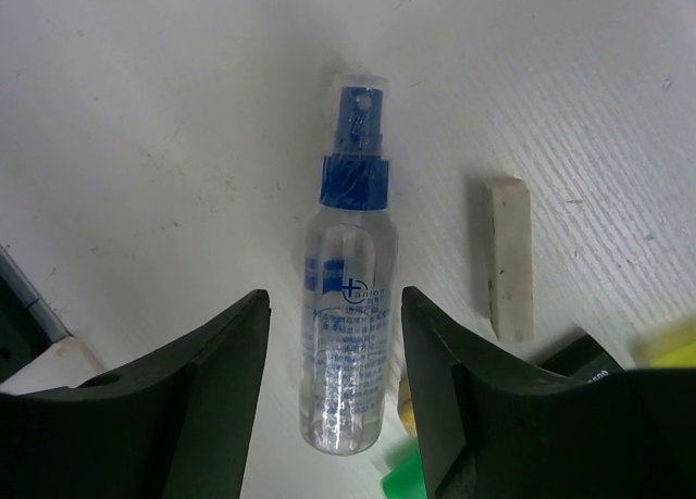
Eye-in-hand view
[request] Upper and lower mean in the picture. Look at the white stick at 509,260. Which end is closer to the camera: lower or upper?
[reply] upper
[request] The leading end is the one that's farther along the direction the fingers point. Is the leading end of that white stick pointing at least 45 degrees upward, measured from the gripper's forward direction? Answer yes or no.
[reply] yes
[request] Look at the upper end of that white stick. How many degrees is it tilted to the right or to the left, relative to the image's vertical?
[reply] 2 degrees left
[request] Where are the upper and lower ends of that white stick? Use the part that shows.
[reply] 505,176 and 512,345
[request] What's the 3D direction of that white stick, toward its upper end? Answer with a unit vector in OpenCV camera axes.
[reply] x=-0.14, y=-0.95, z=-0.27
